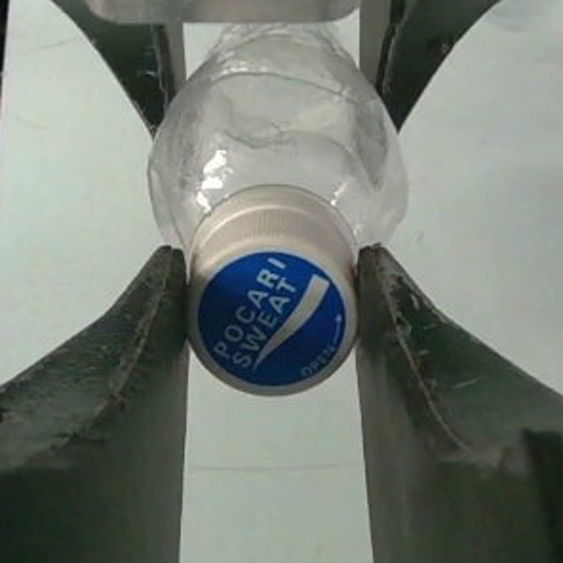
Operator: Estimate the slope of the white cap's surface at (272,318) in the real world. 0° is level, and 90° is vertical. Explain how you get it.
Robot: Normal (right, down, forward): (0.04, 0.36, -0.93)
Up: (0.13, -0.22, -0.97)
Result: 34 degrees
